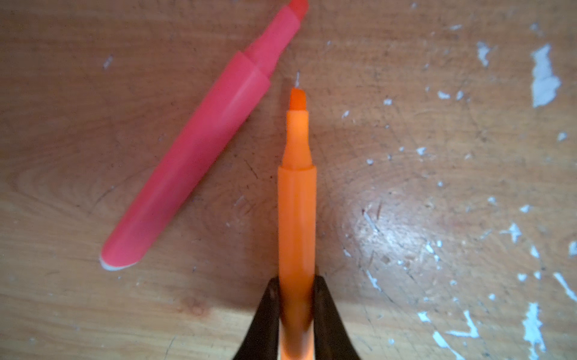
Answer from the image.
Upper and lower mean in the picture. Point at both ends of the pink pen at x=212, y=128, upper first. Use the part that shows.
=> x=307, y=0 and x=107, y=270
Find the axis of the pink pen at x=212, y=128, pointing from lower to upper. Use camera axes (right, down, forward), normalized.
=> x=0.66, y=-0.73, z=-0.18
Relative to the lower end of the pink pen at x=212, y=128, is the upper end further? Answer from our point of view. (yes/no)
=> No
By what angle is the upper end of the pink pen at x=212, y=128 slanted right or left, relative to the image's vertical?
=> 37 degrees right
